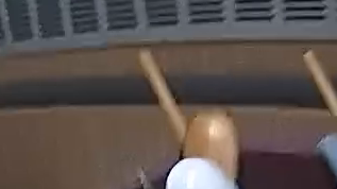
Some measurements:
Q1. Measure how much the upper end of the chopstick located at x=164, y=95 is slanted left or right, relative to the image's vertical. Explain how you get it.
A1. Ends: upper x=141, y=49; lower x=187, y=142
Result: 26 degrees left

